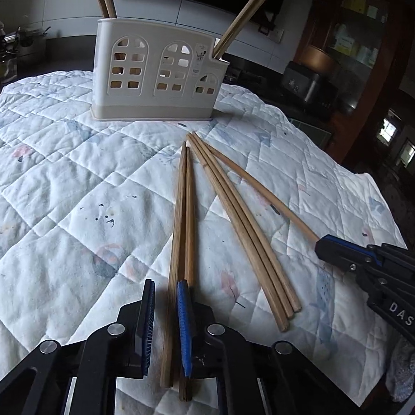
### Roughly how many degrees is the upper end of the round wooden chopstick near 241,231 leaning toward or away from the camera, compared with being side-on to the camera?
37 degrees away

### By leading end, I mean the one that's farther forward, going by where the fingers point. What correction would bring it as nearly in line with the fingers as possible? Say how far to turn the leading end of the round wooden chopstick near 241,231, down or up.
turn it 38 degrees down

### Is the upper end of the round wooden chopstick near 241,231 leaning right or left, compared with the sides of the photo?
left

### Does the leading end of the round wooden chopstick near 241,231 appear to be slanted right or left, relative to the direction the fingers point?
left

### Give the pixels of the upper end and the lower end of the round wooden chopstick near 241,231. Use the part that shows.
187,136 and 285,330

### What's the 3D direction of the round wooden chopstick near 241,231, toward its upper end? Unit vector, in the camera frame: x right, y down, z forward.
(-0.33, -0.72, 0.61)

